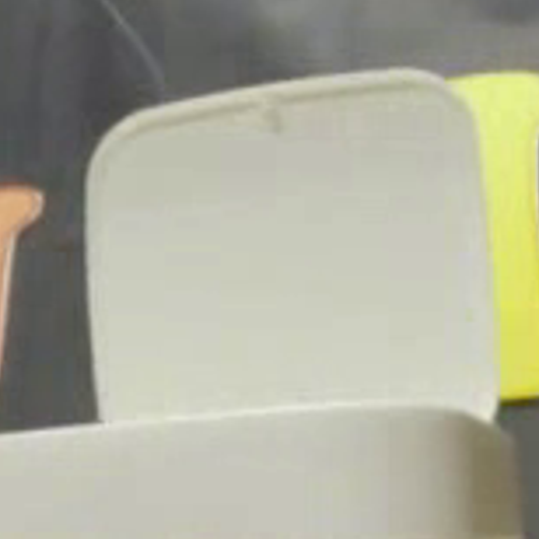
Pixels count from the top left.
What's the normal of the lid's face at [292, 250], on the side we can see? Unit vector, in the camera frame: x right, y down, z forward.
[-0.31, -0.20, -0.93]
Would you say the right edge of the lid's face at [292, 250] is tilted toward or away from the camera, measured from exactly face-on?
toward
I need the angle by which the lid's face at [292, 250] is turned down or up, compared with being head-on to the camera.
up by 13°
